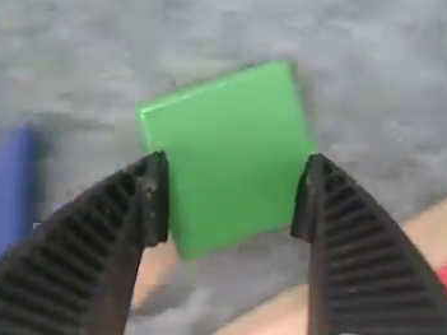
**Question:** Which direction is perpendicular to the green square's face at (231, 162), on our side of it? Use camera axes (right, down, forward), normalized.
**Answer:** (0.05, 0.30, -0.95)

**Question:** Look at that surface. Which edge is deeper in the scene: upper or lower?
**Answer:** Lower.

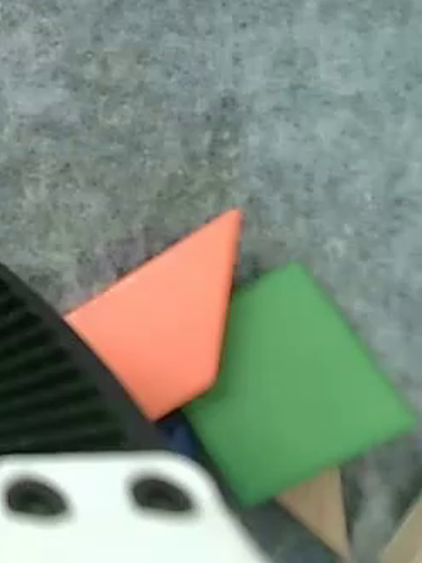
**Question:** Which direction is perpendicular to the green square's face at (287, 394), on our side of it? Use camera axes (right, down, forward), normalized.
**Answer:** (0.07, -0.16, -0.99)

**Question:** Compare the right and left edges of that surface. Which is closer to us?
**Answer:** Left.

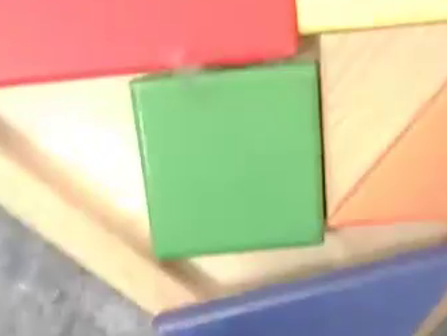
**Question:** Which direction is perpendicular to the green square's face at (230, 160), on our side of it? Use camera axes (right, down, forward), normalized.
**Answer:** (-0.03, 0.14, -0.99)

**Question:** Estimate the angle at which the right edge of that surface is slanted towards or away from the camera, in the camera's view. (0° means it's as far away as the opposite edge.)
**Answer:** 1° towards.

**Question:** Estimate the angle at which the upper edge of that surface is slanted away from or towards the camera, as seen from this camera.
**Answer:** 7° towards.

